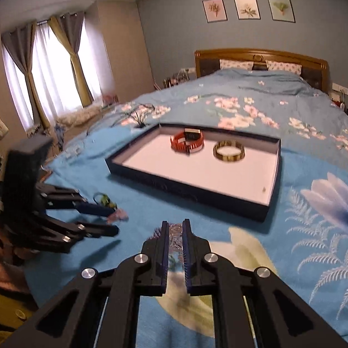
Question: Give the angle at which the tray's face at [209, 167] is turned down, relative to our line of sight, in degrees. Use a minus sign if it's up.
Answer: -53

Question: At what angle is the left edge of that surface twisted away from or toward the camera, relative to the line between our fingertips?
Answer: away by 10 degrees

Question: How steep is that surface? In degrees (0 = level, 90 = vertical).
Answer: 1 degree

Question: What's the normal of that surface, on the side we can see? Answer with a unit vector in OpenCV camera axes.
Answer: x=-0.17, y=-0.78, z=-0.60

